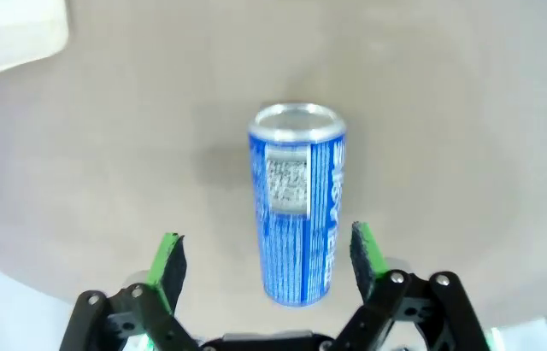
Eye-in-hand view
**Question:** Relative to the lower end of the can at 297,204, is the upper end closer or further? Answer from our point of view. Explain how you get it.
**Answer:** Ends: upper 295,103; lower 297,306
Axis, lower to upper (right, down, forward): (-0.05, -0.88, -0.47)
Result: Closer.

